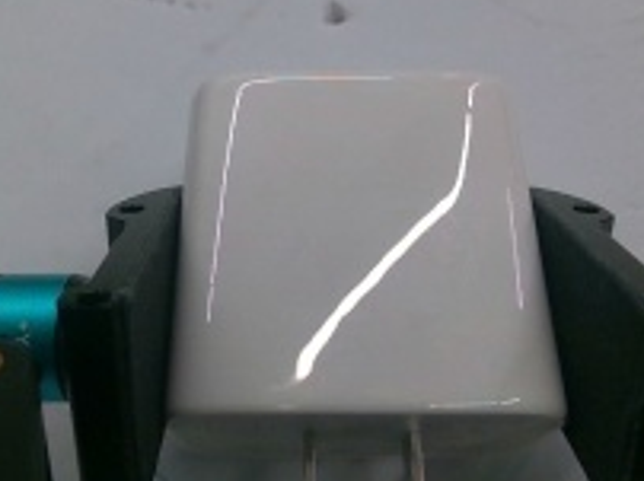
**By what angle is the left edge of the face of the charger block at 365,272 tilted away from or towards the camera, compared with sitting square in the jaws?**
1 degree away

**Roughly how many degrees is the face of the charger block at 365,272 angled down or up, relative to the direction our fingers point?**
44 degrees up

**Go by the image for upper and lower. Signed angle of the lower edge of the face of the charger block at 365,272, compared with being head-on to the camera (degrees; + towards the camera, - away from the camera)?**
23

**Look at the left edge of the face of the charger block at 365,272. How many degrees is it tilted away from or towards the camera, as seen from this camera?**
5 degrees towards

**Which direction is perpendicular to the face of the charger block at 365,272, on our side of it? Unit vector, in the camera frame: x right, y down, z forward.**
x=0.03, y=-0.42, z=-0.91

